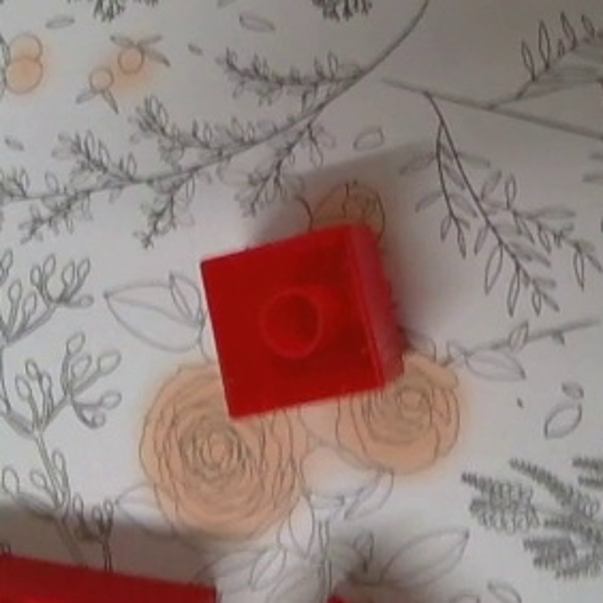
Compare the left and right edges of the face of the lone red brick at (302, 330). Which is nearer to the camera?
Right

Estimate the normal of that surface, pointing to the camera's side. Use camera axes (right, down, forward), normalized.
x=-0.31, y=0.06, z=-0.95

